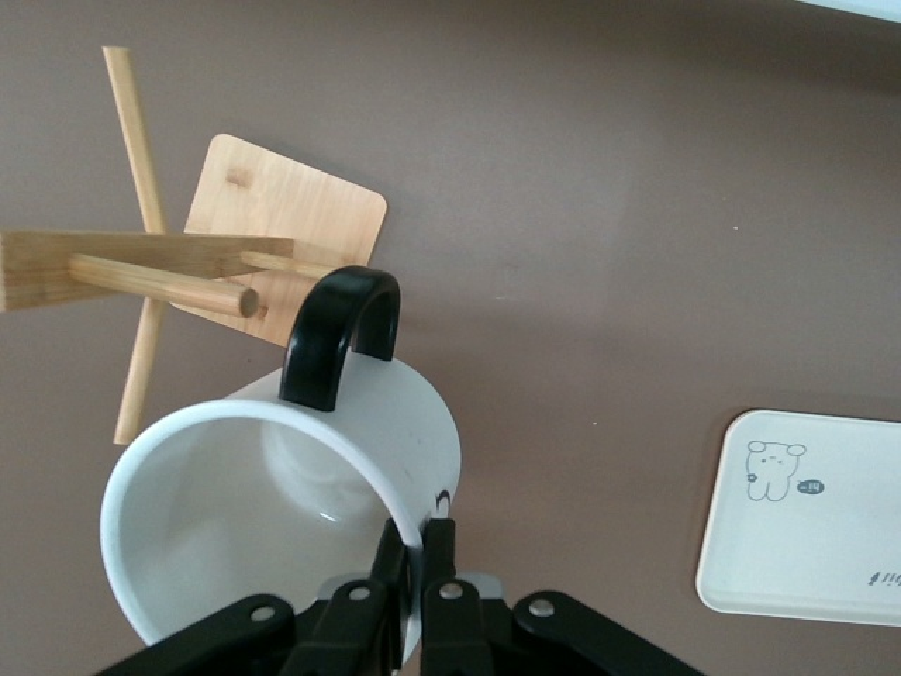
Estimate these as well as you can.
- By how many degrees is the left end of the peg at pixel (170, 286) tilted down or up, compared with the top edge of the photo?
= 12° up
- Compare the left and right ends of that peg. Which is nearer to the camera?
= the right end
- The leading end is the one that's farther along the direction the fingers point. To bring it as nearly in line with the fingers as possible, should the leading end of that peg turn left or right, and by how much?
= turn it 68° right
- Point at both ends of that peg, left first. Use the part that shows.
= (68, 265) and (258, 305)
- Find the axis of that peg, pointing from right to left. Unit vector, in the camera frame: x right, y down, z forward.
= x=-0.92, y=-0.19, z=0.36
